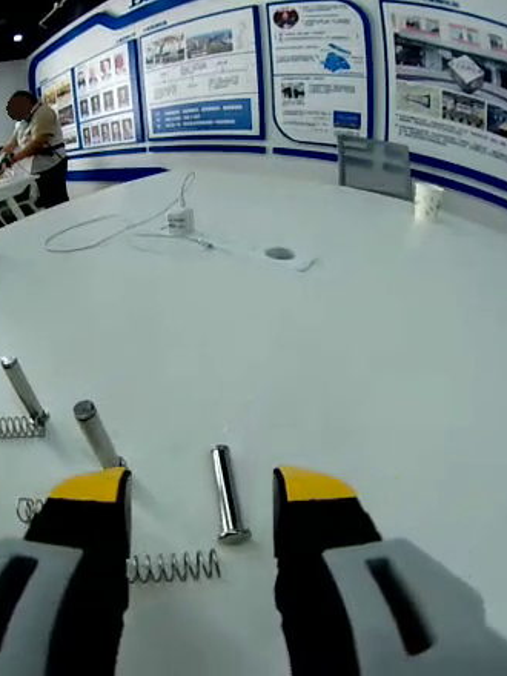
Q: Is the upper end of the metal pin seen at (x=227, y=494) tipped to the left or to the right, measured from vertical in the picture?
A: Left.
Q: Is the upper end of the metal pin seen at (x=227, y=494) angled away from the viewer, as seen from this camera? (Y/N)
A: Y
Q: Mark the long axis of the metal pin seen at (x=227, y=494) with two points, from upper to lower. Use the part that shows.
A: (x=219, y=444) and (x=235, y=543)
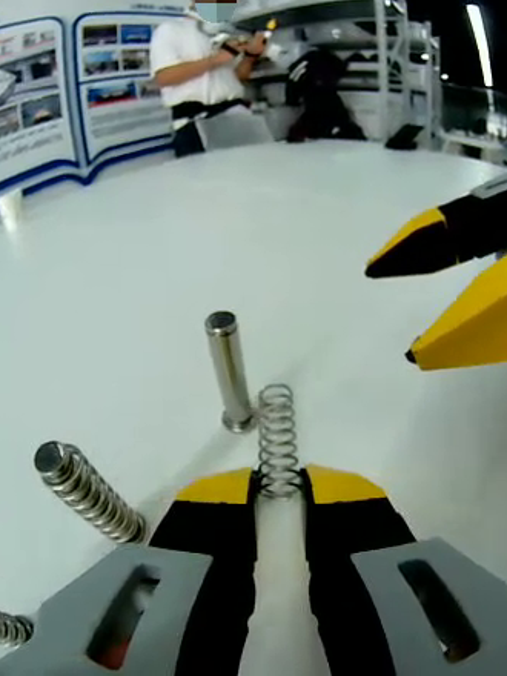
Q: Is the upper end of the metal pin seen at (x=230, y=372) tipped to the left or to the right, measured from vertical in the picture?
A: Left.
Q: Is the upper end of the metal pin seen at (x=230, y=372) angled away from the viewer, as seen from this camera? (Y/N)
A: N
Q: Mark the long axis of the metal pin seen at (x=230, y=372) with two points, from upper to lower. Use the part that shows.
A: (x=218, y=312) and (x=243, y=431)
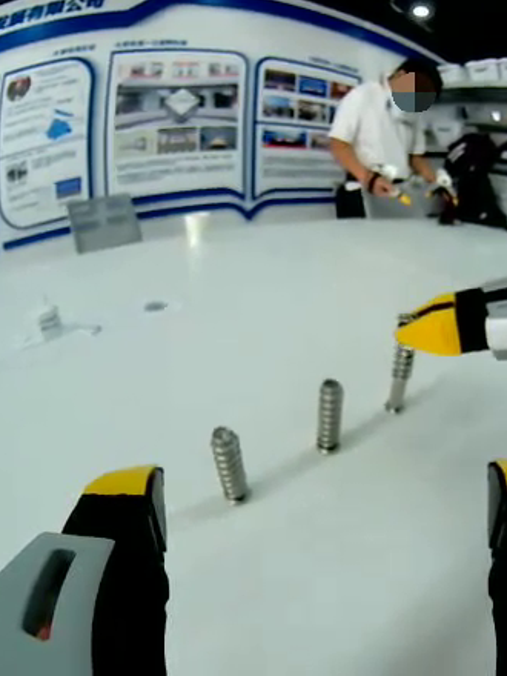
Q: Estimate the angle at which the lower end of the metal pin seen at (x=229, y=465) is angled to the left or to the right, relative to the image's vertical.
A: 13 deg right.
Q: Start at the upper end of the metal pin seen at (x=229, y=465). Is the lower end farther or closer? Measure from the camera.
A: Farther.
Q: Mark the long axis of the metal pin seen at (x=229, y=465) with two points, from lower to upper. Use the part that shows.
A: (x=239, y=503) and (x=221, y=427)
